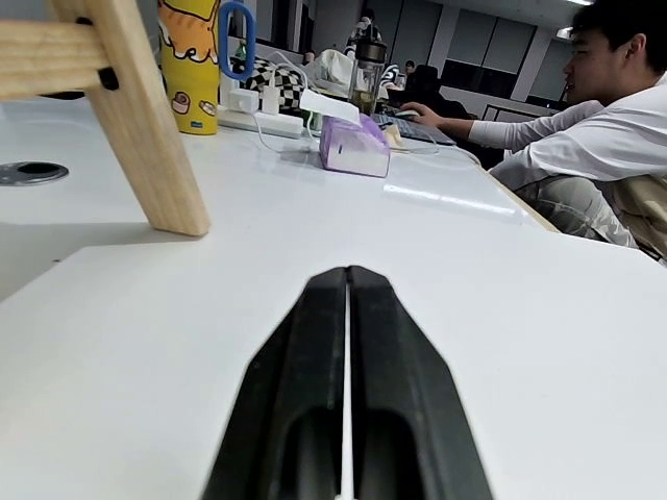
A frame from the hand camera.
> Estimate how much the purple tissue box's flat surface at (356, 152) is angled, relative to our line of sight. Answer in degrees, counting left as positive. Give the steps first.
Normal (right, down, forward): (0.11, 0.41, -0.91)
Result: -10
